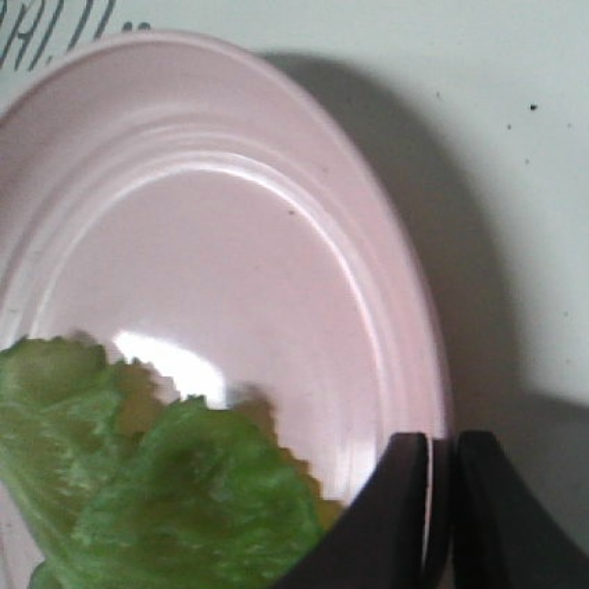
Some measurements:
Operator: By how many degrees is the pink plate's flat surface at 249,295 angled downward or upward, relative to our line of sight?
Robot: up by 1 degree
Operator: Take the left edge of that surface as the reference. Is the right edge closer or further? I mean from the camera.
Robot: closer
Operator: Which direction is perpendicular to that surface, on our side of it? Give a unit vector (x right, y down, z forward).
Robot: x=-0.66, y=-0.02, z=-0.75
